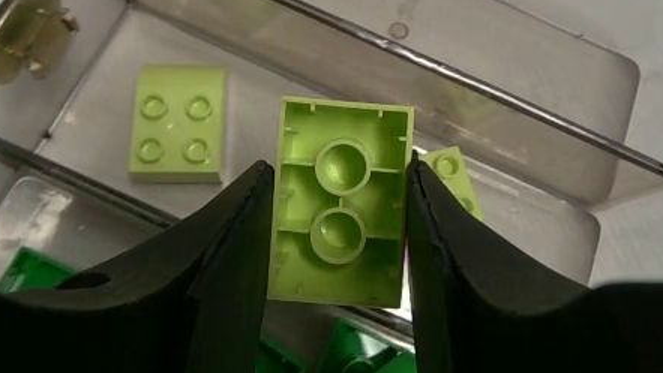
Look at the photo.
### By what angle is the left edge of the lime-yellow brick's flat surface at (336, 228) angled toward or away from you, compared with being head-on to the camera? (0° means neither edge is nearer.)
1° away from me

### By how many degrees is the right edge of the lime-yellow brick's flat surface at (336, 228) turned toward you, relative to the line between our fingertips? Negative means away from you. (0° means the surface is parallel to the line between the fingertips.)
-1

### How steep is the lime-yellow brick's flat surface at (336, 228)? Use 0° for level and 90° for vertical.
11°

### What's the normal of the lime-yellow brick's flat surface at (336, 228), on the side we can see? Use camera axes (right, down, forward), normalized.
[-0.03, -0.05, -1.00]

